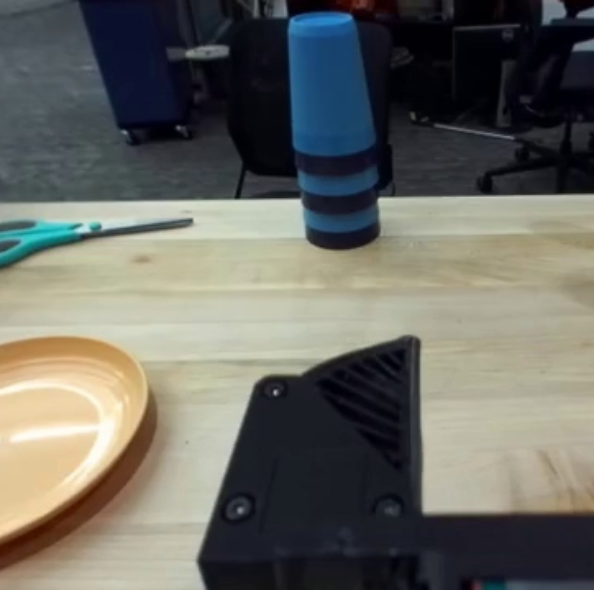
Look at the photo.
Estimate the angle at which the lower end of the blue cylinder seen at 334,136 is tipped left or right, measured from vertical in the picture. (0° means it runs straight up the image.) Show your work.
Ends: lower 345,247; upper 321,12
Result: 6 degrees right
